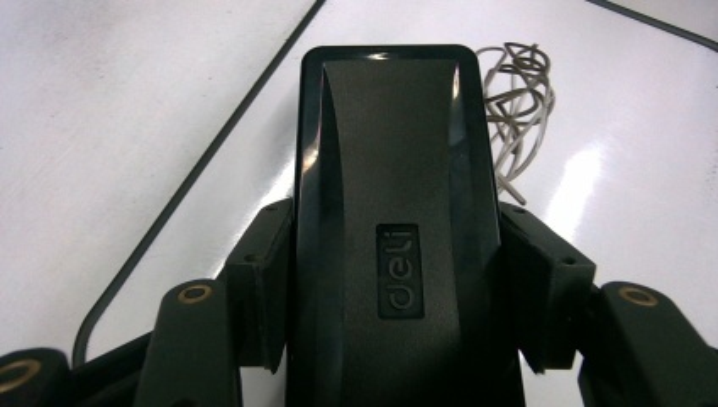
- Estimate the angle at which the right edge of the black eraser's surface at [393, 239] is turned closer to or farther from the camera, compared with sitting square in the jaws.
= 0 deg
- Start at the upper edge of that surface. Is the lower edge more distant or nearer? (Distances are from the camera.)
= Nearer
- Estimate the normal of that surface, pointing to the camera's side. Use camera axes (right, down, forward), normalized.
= x=0.01, y=-0.28, z=-0.96
